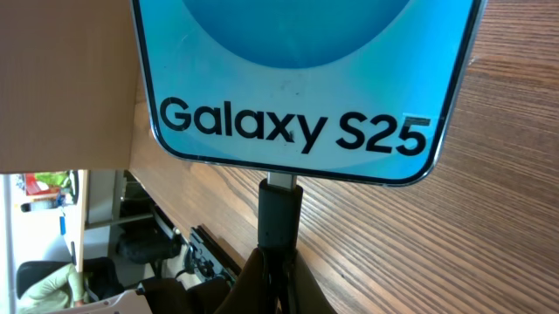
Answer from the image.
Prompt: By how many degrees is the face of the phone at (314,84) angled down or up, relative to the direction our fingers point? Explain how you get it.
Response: Normal (right, down, forward): x=-0.18, y=0.42, z=-0.89
Fingers: x=0.00, y=-0.42, z=0.91
Result: Down by 1 deg

